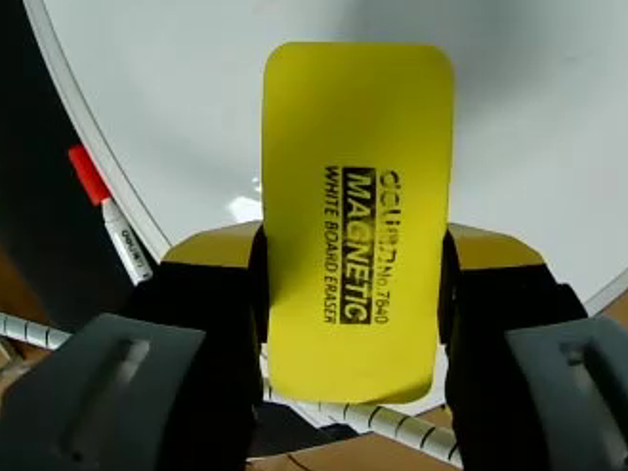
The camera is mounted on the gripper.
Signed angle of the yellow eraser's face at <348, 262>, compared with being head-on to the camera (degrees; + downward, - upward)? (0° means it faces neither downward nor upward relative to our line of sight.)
19
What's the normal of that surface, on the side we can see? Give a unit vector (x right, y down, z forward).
[-0.07, 0.27, -0.96]
